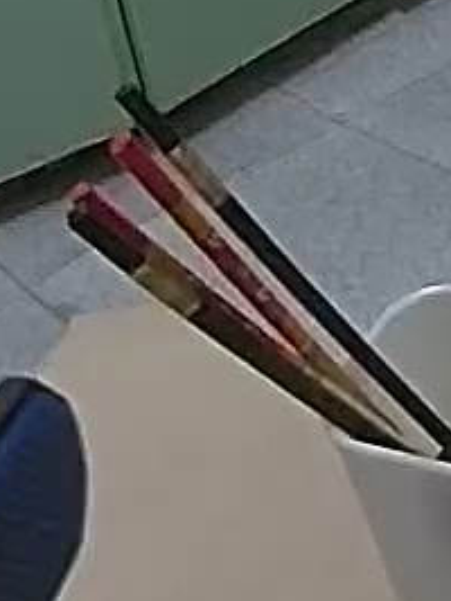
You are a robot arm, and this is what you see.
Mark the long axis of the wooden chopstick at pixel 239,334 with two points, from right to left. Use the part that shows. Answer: 413,462 and 70,200
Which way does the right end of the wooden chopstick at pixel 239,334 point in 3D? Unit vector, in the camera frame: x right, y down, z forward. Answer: x=0.67, y=0.52, z=0.53
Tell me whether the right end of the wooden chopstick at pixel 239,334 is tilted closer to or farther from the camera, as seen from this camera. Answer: Farther from the camera.
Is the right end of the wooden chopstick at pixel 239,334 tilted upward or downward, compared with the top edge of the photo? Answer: Downward.
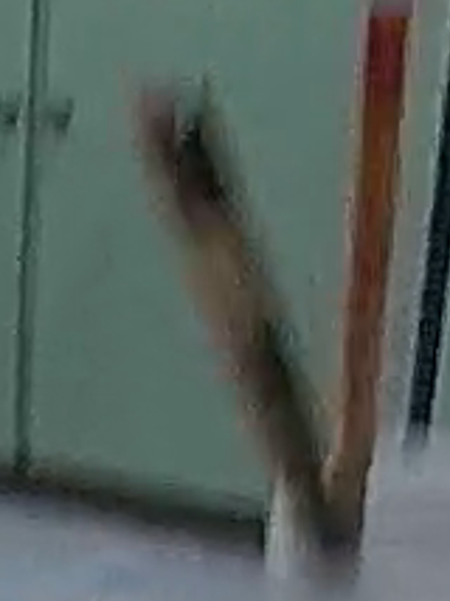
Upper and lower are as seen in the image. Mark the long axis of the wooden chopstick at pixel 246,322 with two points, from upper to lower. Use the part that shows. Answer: 155,84 and 333,563
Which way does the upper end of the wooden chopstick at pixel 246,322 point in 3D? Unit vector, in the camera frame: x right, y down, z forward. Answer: x=-0.28, y=-0.76, z=-0.58
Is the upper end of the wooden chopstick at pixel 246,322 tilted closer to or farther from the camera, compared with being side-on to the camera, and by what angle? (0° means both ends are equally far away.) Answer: Closer to the camera by 38°.
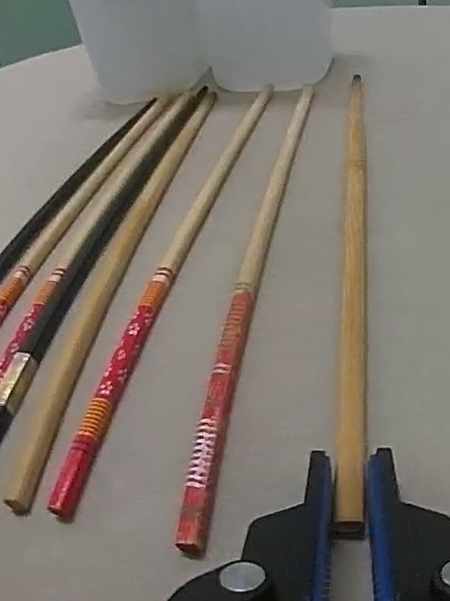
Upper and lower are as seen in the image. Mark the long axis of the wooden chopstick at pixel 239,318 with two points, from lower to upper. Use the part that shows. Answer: 184,554 and 308,84
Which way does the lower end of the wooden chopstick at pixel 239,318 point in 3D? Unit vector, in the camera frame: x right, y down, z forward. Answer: x=-0.21, y=0.70, z=-0.68
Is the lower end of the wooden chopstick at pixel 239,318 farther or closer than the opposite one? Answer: Closer.
